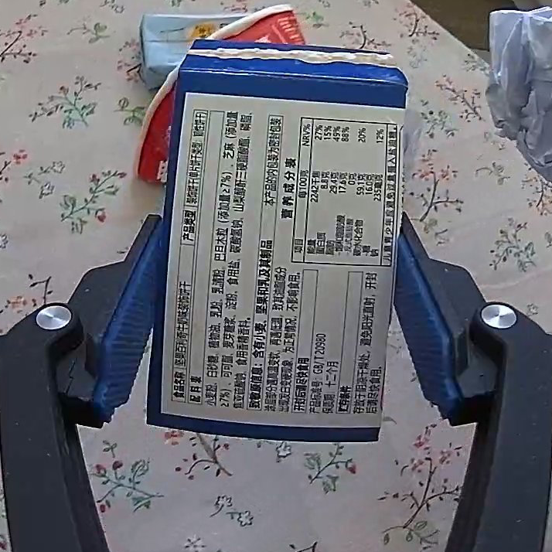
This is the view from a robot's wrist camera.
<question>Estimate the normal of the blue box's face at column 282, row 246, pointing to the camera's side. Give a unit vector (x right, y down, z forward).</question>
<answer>(0.01, 0.09, -1.00)</answer>
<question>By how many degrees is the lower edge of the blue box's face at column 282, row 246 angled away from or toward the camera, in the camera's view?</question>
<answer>away by 1 degree</answer>
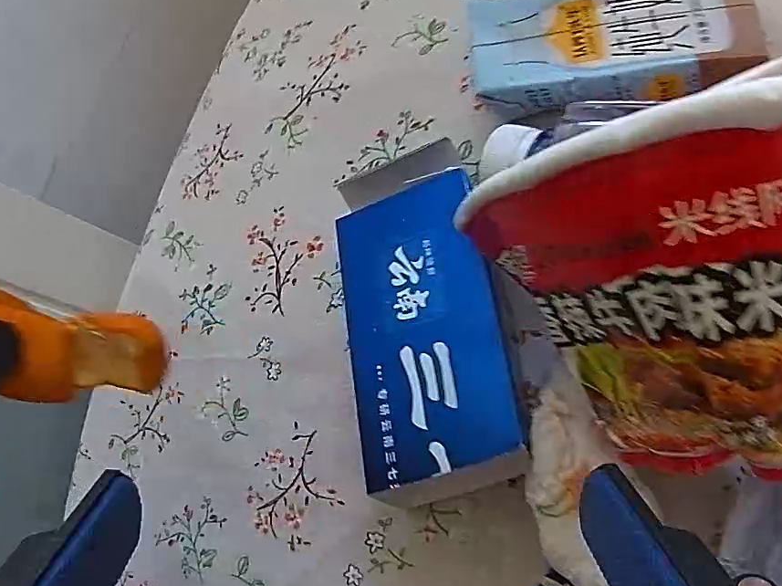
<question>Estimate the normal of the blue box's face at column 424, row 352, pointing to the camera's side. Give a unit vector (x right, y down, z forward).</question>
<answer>(-0.48, -0.33, -0.81)</answer>
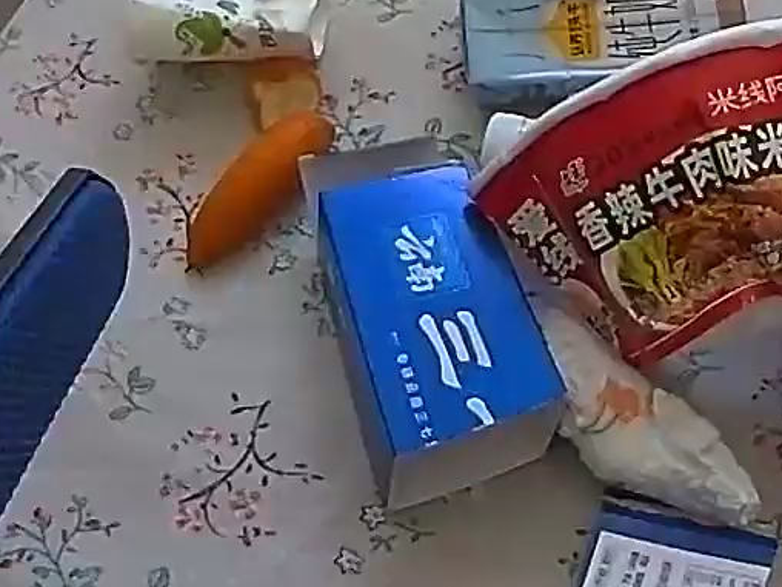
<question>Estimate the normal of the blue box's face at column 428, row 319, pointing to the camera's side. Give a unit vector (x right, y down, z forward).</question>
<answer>(-0.08, -0.52, -0.85)</answer>
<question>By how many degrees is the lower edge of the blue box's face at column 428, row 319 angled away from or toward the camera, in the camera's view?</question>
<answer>toward by 30 degrees</answer>
